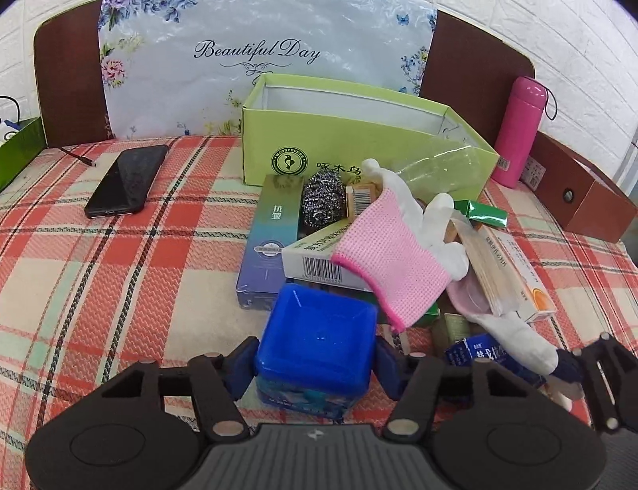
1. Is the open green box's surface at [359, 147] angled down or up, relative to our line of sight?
down
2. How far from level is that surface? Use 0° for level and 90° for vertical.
89 degrees
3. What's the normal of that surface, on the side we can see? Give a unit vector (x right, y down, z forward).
(0.03, 0.72, -0.69)
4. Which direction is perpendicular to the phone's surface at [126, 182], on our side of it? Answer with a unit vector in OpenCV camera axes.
(0.16, -0.71, -0.68)
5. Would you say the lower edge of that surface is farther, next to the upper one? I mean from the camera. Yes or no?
no
